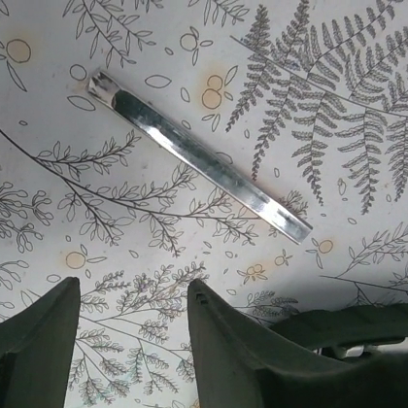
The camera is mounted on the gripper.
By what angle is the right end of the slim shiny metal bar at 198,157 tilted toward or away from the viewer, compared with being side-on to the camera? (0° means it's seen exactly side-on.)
25 degrees away

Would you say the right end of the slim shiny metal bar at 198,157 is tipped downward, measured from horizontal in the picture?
yes

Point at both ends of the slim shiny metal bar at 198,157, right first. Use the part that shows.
306,237 and 90,78

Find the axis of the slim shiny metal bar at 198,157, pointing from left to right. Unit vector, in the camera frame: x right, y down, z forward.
x=0.74, y=0.51, z=0.45

